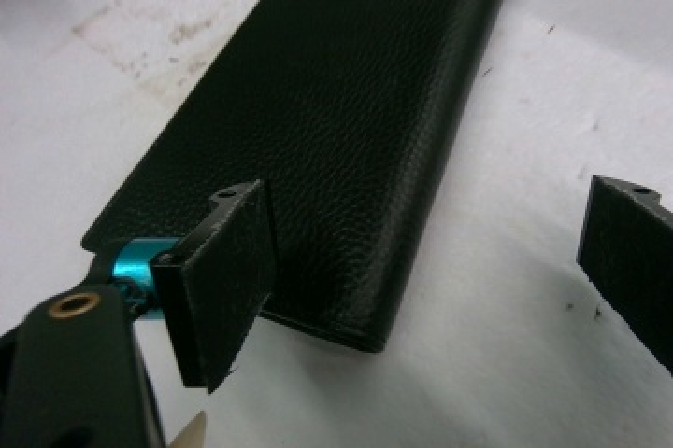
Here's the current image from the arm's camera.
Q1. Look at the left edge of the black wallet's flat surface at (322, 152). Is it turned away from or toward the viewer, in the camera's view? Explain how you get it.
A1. Normal (right, down, forward): (-0.30, -0.45, -0.84)
Result: away

